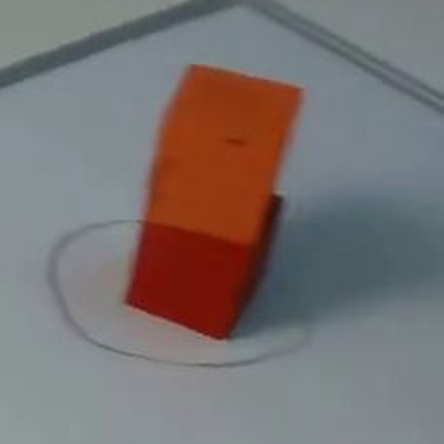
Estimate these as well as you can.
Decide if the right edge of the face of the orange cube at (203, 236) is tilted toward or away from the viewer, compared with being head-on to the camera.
Toward
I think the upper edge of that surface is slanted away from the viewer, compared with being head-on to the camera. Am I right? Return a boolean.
False
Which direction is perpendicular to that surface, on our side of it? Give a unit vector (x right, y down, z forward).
[-0.30, 0.54, -0.78]
